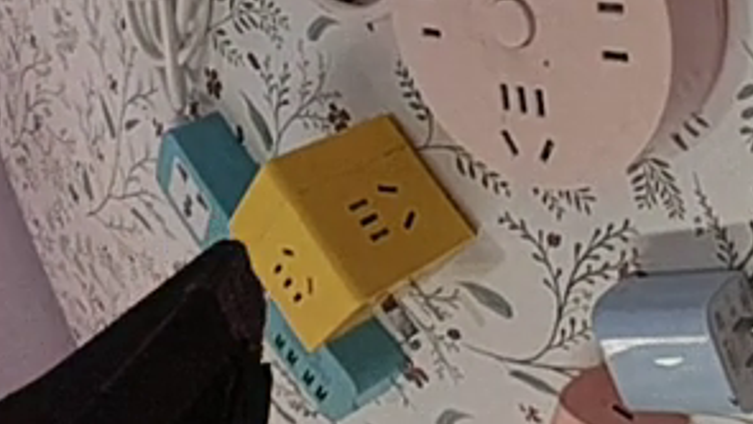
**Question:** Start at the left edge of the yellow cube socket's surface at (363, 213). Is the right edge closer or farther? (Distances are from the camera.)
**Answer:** Farther.

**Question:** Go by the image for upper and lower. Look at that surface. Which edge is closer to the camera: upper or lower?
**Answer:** The lower edge.

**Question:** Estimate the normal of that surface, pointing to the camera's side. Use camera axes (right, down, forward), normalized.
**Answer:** [0.36, -0.42, -0.83]

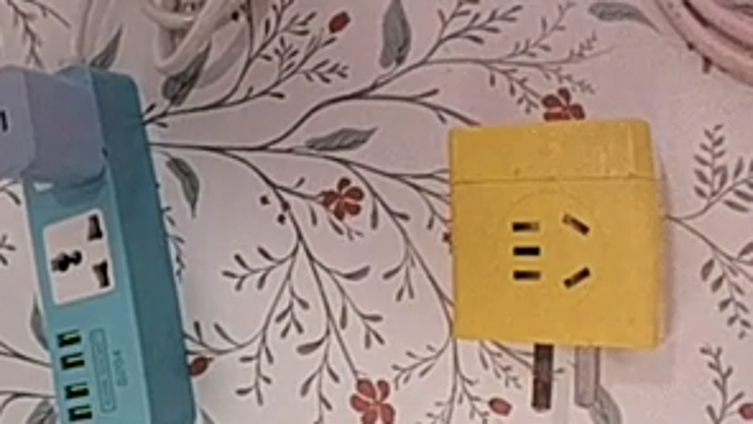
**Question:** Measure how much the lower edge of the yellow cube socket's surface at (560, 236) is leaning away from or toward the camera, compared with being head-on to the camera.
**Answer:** 4° toward the camera.

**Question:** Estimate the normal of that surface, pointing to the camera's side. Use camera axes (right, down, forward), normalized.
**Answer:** [-0.38, -0.09, -0.92]

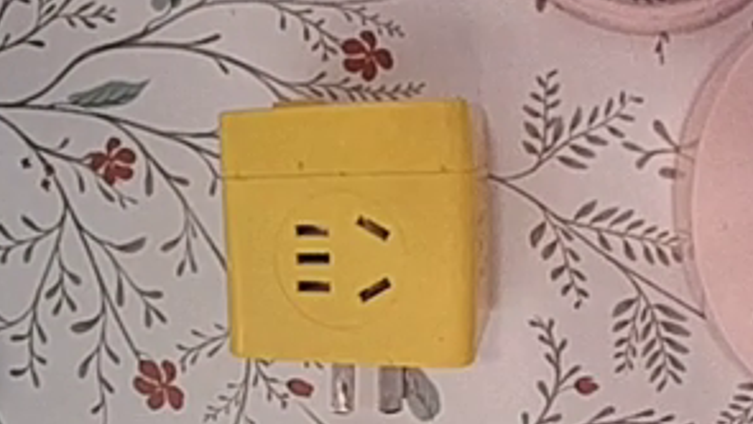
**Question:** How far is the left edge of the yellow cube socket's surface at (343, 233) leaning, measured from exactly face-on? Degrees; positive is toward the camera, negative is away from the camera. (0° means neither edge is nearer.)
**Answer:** -13

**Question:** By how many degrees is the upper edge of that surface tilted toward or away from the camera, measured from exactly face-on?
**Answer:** 6° toward the camera.

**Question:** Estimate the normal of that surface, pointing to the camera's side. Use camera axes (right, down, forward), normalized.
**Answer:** [-0.19, 0.09, -0.98]

